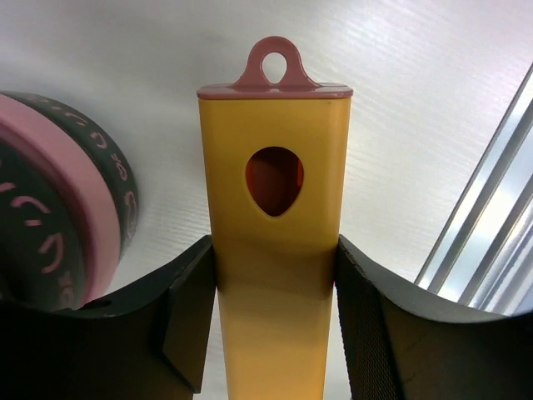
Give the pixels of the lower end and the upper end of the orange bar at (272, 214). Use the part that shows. (273, 399) and (272, 37)
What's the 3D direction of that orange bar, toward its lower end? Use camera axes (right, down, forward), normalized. x=0.01, y=0.94, z=0.34
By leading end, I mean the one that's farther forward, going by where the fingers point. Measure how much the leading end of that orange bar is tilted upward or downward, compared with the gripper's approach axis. up by 60 deg
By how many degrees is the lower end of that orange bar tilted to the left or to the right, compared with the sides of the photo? 0 deg
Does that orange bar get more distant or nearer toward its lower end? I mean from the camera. more distant
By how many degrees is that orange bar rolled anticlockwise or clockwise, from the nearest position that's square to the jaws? 0 deg
